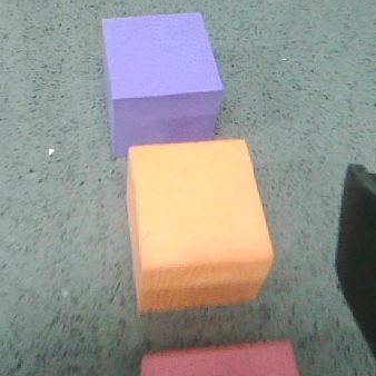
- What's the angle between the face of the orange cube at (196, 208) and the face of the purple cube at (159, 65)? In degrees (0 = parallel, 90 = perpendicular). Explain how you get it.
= Normal (right, down, forward): x=0.09, y=-0.46, z=-0.88
Other normal: x=0.09, y=-0.45, z=-0.89
Result: 1 degree
